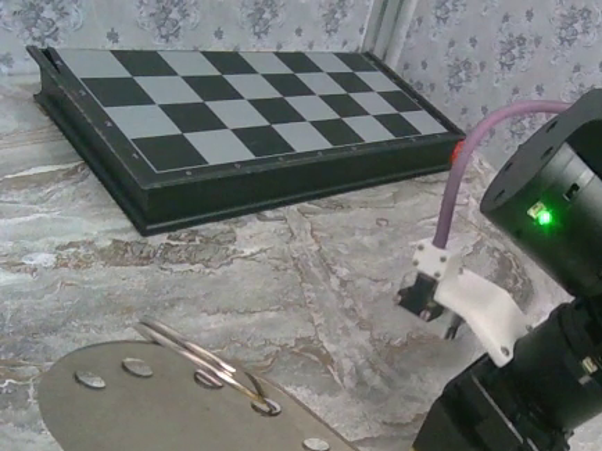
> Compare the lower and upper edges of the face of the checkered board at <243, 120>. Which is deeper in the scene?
upper
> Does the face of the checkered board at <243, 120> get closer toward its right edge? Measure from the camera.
nope
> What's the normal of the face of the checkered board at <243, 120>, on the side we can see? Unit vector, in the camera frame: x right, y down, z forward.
(0.21, -0.76, -0.62)
